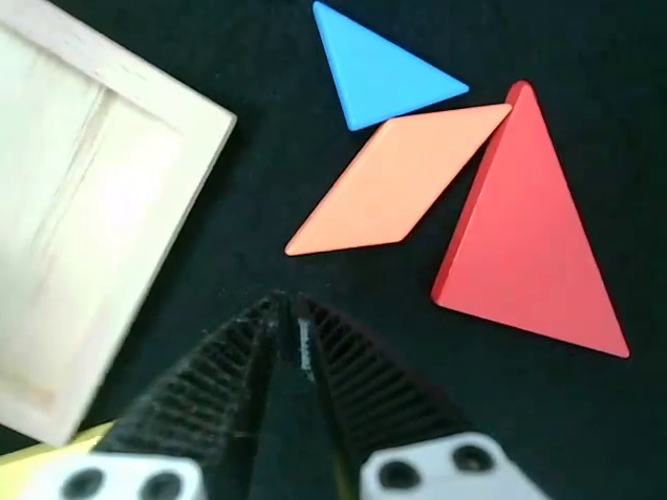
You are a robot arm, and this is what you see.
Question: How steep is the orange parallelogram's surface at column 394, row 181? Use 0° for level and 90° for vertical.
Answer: 1°

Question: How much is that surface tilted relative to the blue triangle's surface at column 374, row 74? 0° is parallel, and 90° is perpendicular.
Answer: 4°

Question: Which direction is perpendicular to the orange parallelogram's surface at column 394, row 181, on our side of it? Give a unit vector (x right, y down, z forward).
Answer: (0.06, 0.25, -0.97)

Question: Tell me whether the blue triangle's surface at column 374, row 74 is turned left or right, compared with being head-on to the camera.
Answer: right

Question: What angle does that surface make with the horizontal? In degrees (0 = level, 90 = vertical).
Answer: 4°

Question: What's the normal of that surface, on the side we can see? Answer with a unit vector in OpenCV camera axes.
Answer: (0.10, 0.20, -0.98)

